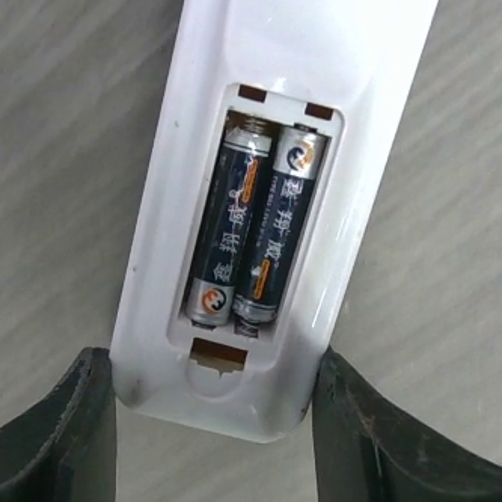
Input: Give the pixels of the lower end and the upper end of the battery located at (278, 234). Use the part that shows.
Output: (246, 335) and (312, 129)
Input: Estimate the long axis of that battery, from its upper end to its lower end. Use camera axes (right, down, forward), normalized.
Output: (-0.29, 0.93, 0.21)
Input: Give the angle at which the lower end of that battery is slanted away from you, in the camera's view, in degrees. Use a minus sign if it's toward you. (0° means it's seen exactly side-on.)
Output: 10
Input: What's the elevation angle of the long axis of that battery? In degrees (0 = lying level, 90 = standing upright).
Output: 4 degrees
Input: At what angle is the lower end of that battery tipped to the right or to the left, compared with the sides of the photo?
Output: 18 degrees left
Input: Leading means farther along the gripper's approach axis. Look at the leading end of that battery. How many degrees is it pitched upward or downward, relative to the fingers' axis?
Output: 57 degrees up
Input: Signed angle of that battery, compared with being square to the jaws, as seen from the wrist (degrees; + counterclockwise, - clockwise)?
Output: -19
